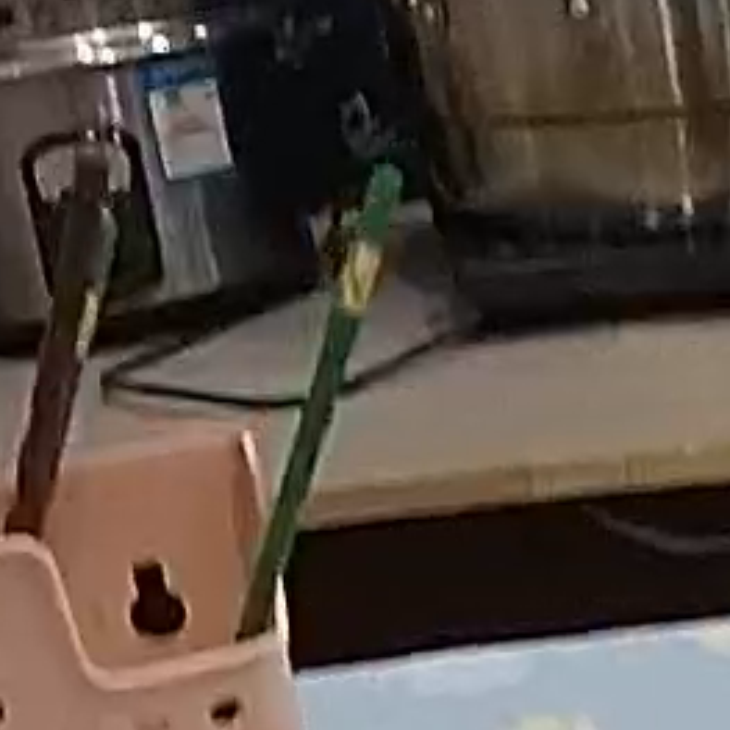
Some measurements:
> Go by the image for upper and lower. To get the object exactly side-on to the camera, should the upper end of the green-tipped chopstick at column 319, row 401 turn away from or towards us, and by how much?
0°
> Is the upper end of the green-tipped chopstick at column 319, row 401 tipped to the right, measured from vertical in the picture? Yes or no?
Yes
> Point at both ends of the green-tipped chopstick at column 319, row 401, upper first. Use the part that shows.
column 389, row 164 and column 247, row 638
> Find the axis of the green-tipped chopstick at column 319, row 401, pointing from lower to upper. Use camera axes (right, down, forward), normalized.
x=0.30, y=-0.95, z=0.03
